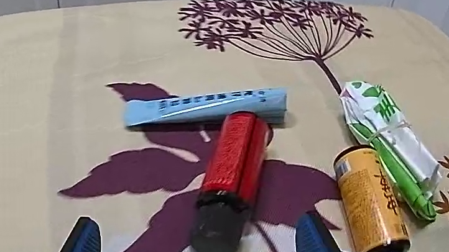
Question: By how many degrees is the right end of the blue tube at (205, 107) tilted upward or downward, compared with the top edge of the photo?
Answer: Up by 6°

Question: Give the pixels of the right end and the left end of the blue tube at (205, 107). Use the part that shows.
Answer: (286, 98) and (124, 116)

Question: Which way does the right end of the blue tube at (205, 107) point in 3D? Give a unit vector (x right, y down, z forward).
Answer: [0.99, -0.11, 0.02]

